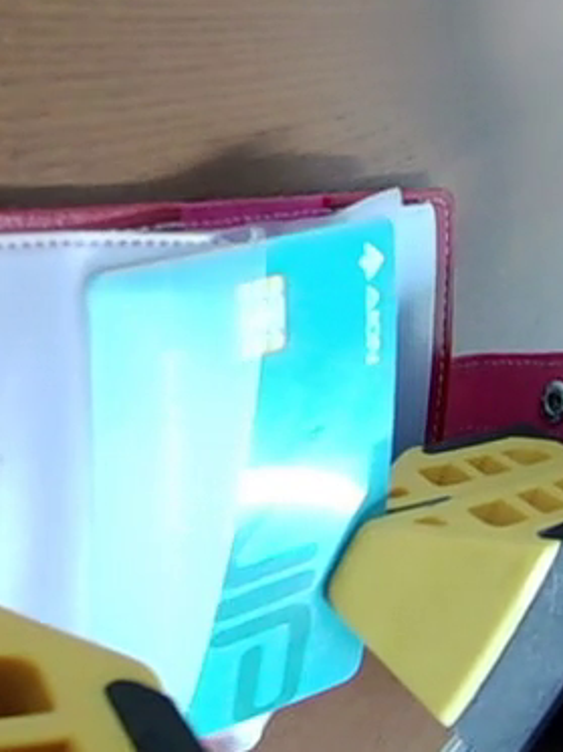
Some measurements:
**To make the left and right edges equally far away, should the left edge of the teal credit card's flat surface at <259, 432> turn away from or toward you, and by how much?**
Turn it away from me by 41 degrees

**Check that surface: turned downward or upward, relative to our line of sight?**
Down

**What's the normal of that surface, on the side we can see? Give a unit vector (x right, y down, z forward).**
[0.65, 0.22, -0.73]

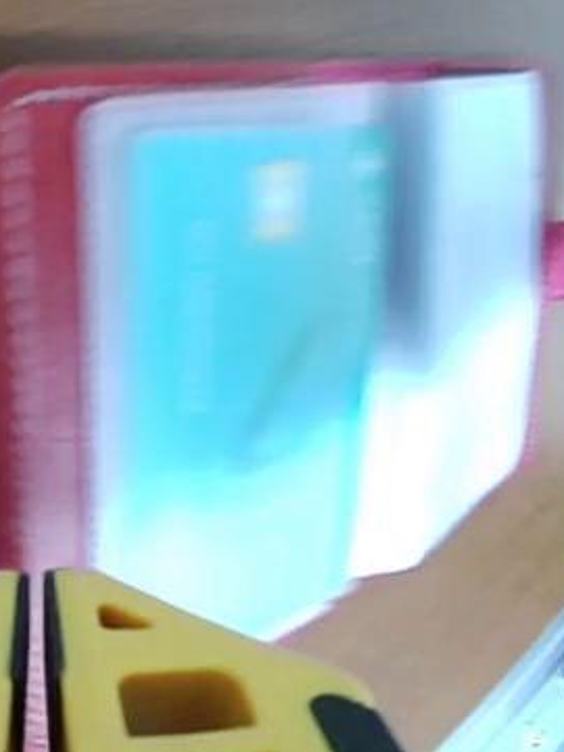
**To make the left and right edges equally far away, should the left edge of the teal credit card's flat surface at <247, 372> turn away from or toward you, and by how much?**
Turn it away from me by 45 degrees

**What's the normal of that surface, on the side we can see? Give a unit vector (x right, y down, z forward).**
[0.72, 0.23, -0.65]

